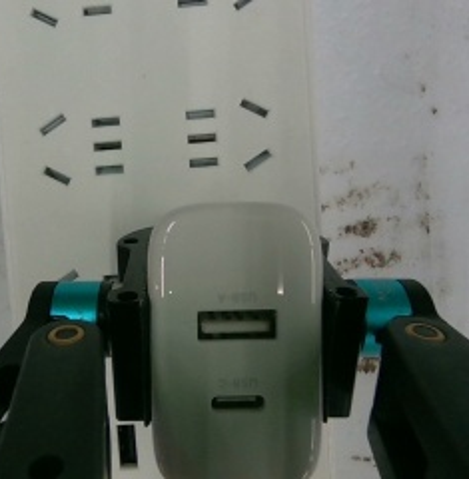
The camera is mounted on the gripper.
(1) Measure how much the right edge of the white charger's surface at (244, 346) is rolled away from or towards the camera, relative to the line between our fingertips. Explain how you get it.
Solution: Normal (right, down, forward): x=0.12, y=0.07, z=-0.99
Line between the fingertips: x=0.99, y=0.01, z=0.15
Result: towards the camera by 2 degrees
